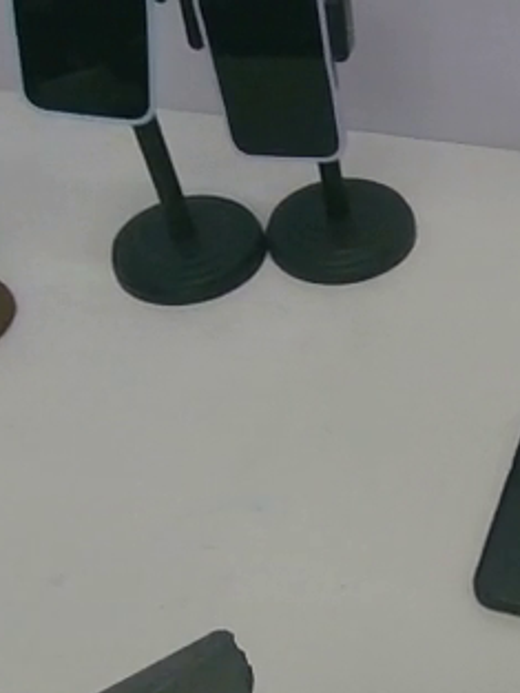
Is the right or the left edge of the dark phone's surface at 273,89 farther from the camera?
the left edge
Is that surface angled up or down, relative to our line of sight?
down
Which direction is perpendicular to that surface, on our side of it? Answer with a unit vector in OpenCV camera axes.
x=-0.26, y=0.66, z=-0.70
